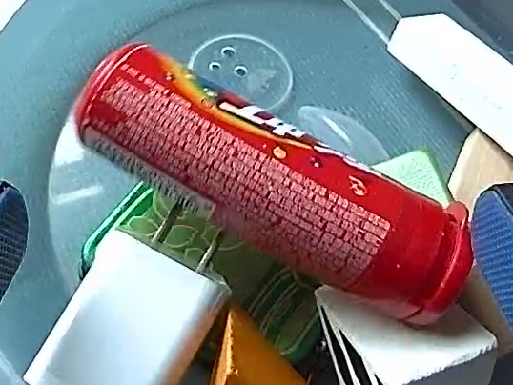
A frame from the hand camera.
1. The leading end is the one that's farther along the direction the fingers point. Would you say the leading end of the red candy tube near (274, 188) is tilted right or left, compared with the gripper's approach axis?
Left
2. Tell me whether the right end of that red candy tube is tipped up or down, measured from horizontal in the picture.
Down
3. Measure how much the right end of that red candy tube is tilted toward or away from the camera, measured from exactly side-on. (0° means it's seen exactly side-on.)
0°
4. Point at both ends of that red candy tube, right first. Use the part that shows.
(464, 287) and (89, 77)
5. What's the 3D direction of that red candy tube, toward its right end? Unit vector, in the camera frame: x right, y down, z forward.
(0.87, 0.50, -0.02)
